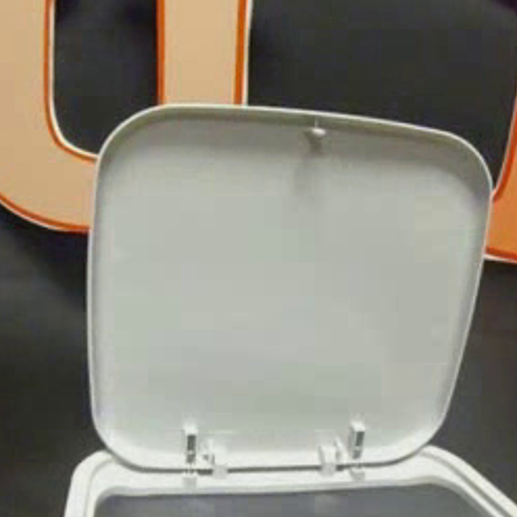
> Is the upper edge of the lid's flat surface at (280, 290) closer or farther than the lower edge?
Closer.
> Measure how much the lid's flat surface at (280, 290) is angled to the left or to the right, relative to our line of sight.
Right by 14 degrees.
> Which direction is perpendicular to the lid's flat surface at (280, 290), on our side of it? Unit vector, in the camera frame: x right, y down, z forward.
[0.21, 0.19, -0.96]
